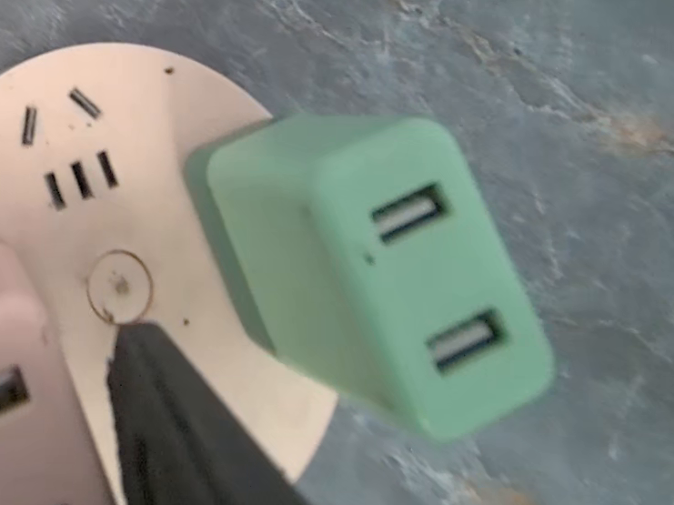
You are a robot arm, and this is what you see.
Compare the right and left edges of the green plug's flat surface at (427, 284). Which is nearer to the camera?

the left edge

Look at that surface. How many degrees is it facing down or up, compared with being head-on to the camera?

9° down

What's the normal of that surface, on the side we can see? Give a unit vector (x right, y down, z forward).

(0.55, 0.10, -0.83)

